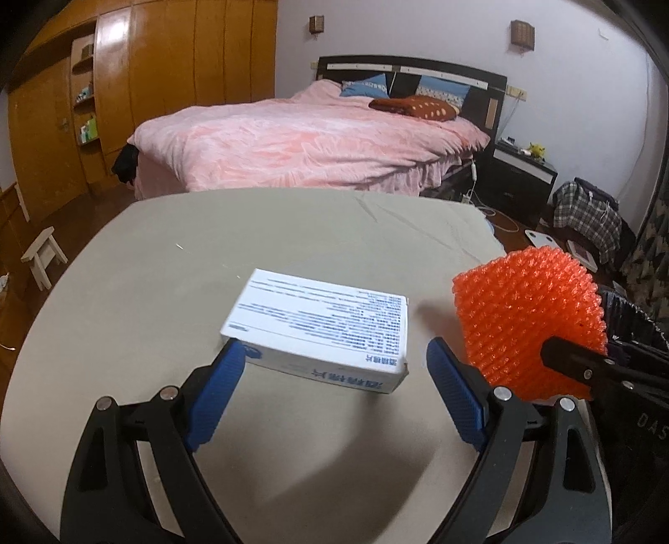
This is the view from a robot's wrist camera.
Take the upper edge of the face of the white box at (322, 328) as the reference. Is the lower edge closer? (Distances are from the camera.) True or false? true
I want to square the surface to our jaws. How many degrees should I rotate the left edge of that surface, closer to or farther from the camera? turn it 3° farther from the camera
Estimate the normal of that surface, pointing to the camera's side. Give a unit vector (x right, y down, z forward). (0.05, -0.72, -0.69)
